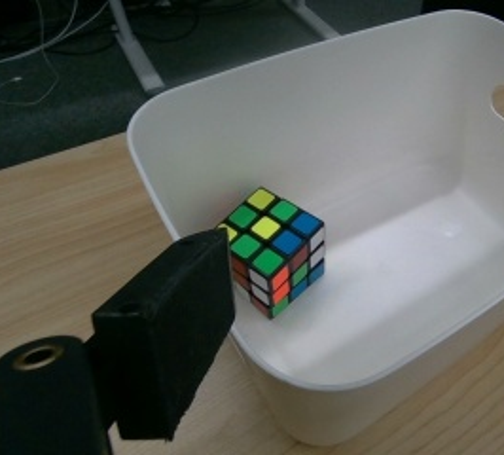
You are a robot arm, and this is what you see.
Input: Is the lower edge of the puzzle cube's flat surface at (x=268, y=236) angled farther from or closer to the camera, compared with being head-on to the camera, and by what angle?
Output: 36° closer to the camera
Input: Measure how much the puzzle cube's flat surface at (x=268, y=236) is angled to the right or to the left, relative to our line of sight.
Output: 6° to the left
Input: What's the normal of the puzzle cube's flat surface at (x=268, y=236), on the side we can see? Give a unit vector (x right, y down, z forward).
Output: x=-0.11, y=-0.60, z=-0.79
